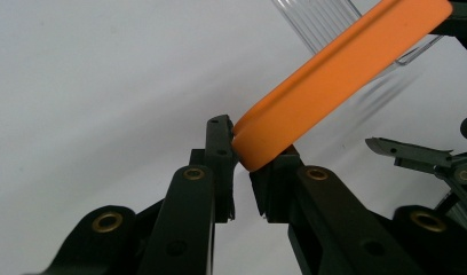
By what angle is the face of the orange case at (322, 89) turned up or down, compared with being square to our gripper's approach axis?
Up by 3 degrees.

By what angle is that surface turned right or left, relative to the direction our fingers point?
Left by 5 degrees.

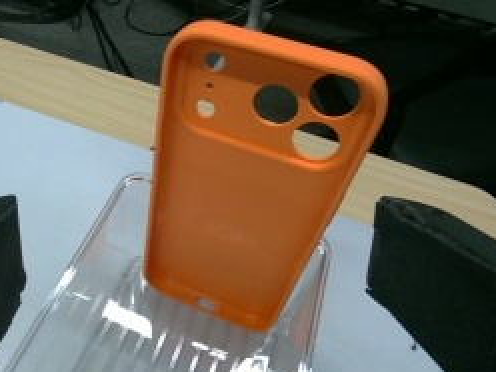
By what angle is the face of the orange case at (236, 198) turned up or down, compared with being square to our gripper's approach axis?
Down by 23 degrees.

